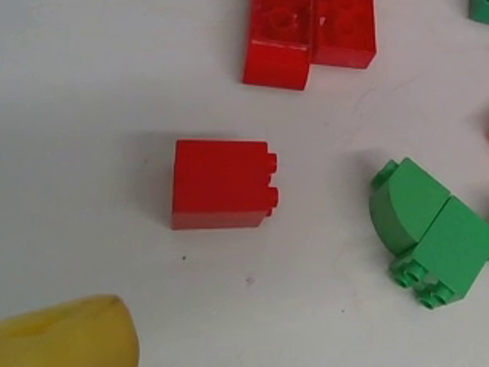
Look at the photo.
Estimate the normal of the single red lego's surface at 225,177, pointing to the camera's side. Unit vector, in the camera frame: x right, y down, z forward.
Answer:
x=0.11, y=-0.24, z=-0.96
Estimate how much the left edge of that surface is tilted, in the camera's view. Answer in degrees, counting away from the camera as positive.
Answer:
-5
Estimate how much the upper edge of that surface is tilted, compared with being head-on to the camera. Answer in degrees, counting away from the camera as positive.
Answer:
15
